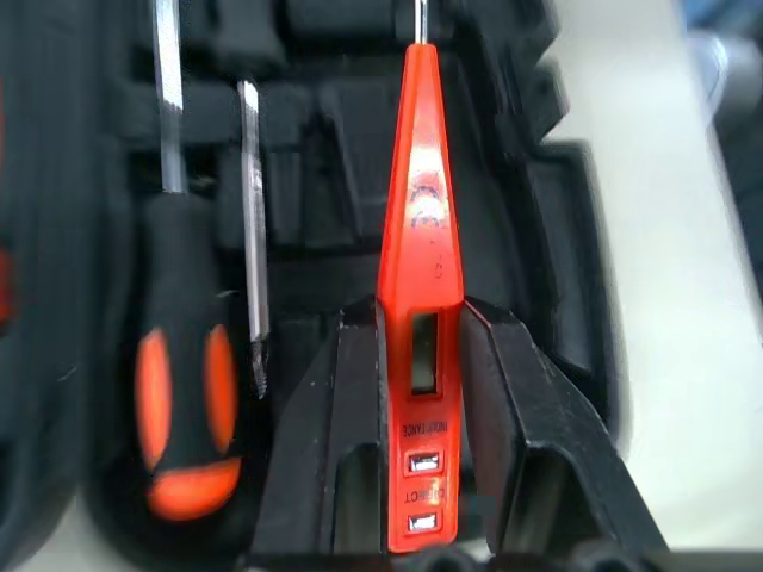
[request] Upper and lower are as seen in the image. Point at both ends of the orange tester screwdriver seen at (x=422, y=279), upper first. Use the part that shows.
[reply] (x=421, y=0) and (x=423, y=553)
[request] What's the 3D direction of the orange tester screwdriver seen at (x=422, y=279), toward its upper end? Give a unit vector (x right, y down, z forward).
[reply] (-0.01, -1.00, -0.01)
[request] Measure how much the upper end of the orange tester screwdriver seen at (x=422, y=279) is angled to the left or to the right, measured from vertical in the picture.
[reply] 0°
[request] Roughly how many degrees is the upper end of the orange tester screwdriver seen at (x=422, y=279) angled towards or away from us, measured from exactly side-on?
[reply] 0°
